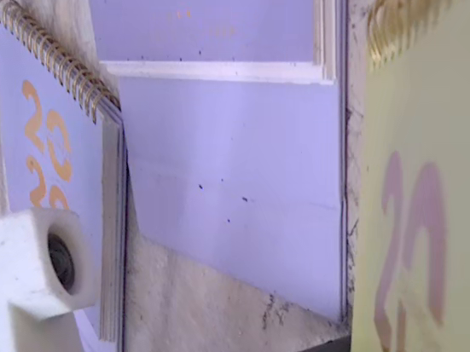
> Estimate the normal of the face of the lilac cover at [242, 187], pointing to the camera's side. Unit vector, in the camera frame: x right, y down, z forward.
(-0.83, 0.13, -0.54)
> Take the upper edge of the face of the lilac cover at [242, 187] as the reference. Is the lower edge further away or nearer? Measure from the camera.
Further away
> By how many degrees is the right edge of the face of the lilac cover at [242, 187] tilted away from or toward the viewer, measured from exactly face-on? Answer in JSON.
{"direction": "toward", "degrees": 57}
